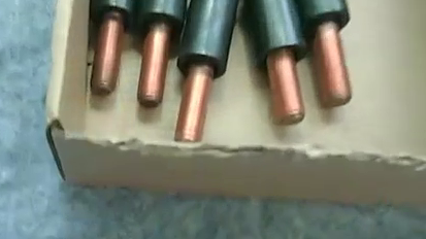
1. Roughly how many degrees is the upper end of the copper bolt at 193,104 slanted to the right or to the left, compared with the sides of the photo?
to the right by 13 degrees
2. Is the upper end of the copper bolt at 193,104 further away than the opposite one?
yes
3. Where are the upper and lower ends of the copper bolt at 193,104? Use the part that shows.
203,64 and 185,142
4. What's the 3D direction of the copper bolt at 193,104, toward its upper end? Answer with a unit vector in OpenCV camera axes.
[0.18, -0.92, 0.36]
